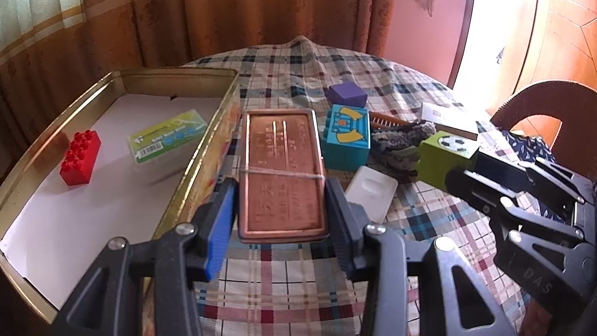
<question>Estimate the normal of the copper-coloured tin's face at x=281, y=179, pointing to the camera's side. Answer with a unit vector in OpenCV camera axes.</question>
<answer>[0.13, -0.42, -0.90]</answer>
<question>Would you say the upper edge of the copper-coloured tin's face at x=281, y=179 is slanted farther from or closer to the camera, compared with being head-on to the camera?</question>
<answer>Farther from the camera.</answer>
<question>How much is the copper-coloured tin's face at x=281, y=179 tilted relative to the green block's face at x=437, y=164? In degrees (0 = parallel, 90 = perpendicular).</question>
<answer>79°.</answer>
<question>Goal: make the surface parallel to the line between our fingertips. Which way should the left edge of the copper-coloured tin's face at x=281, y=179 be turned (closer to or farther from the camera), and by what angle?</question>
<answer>Turn it 3° farther from the camera.</answer>
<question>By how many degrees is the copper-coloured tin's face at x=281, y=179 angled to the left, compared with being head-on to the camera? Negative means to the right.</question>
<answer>-4</answer>
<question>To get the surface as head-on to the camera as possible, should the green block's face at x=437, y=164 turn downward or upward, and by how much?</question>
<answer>Turn it 23° upward.</answer>
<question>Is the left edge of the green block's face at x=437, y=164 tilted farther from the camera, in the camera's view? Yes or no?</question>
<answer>Yes.</answer>
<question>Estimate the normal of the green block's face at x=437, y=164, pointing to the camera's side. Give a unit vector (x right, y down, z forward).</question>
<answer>[-0.80, 0.33, -0.49]</answer>
